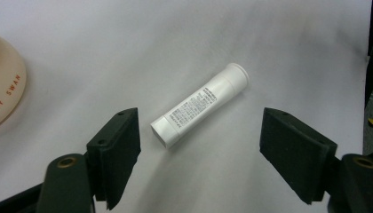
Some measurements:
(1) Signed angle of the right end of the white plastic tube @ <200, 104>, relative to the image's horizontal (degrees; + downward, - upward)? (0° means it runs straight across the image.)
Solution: -37
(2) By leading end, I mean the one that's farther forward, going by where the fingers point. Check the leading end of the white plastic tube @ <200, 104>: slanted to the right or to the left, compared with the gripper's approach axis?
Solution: right
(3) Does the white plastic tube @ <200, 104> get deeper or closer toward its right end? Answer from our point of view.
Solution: deeper
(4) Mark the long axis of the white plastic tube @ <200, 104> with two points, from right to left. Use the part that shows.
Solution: <245, 70> and <157, 136>
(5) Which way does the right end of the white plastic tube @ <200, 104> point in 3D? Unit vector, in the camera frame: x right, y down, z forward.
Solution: x=0.77, y=-0.57, z=0.27
